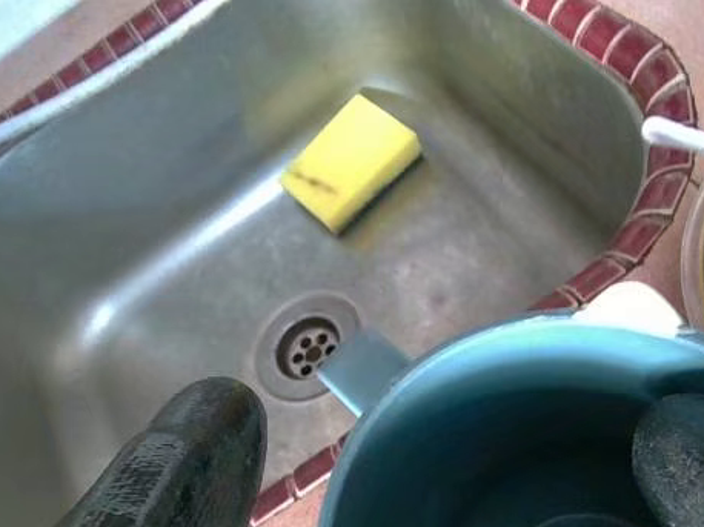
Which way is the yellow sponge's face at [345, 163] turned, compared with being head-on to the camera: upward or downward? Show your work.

Normal (right, down, forward): (-0.33, -0.35, -0.88)
Result: up

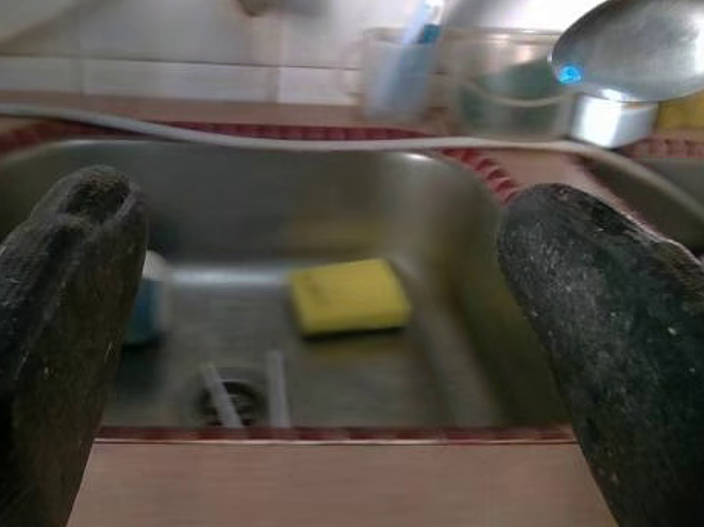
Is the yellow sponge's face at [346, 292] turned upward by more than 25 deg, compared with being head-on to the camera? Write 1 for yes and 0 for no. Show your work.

Normal (right, down, forward): (0.09, -0.68, -0.73)
Result: 1

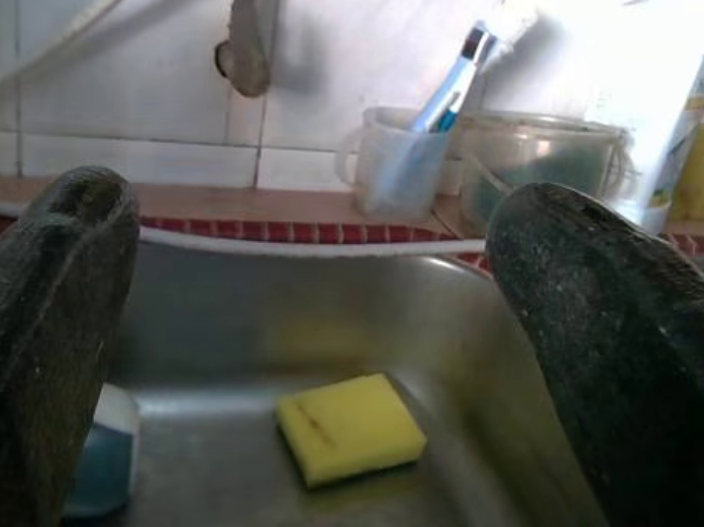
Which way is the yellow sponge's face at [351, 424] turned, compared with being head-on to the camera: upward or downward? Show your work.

Normal (right, down, forward): (0.18, -0.73, -0.66)
Result: up

